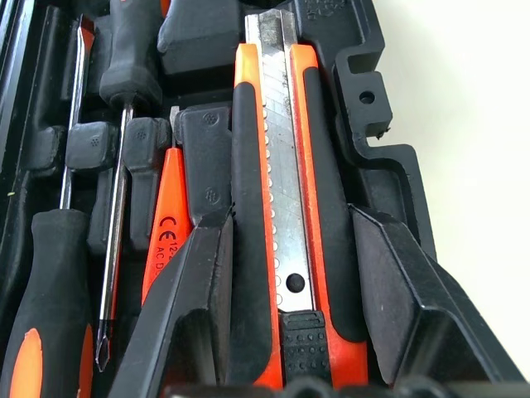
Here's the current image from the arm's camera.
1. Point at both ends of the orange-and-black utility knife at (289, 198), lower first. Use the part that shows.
(307, 388) and (271, 9)
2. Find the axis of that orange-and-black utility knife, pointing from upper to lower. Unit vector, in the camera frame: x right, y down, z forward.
[0.07, 0.95, -0.31]
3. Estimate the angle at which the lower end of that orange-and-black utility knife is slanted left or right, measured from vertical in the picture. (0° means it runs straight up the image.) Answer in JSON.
{"direction": "right", "degrees": 5}
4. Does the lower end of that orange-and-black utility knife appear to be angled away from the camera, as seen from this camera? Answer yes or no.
No.
